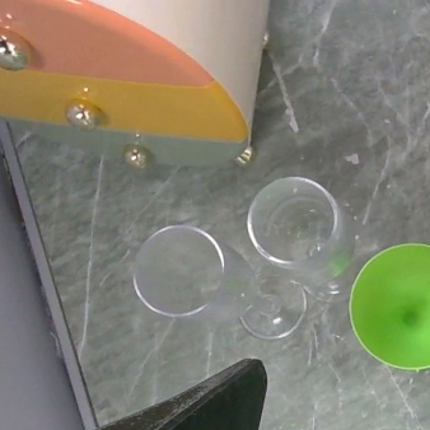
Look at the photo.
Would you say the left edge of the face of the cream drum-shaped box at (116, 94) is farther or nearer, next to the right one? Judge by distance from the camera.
farther

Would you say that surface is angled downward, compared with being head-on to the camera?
yes

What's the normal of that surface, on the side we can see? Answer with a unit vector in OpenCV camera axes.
(-0.16, 0.95, -0.26)

